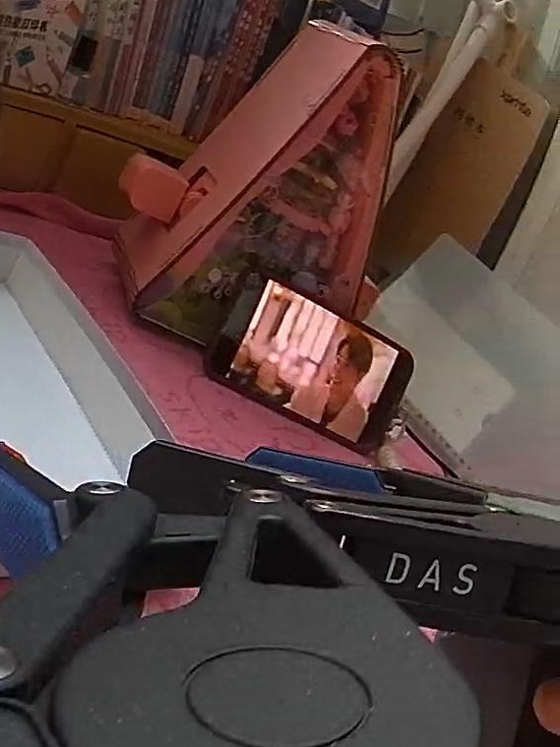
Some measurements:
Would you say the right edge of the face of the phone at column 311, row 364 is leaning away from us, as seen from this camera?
yes
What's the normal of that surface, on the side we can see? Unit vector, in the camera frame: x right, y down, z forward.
(0.38, 0.20, -0.90)
